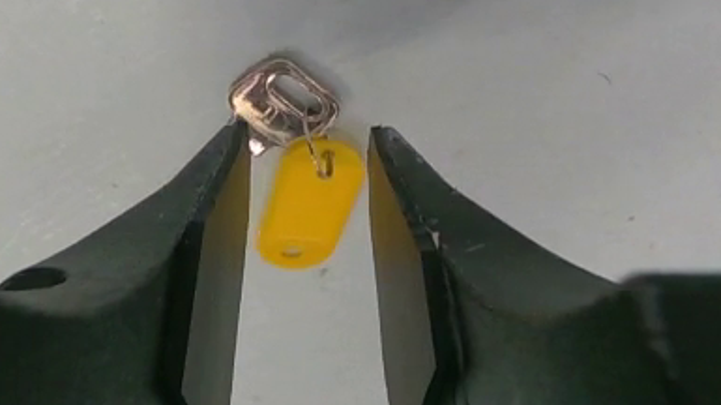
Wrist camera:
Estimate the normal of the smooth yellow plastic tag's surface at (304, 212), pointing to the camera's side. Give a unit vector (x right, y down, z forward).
(0.09, 0.73, -0.68)
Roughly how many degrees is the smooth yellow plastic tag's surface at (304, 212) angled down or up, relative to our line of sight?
Down by 47°.
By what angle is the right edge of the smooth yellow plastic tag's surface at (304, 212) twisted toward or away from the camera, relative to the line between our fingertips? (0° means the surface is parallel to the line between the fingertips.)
Away from the camera by 3°.
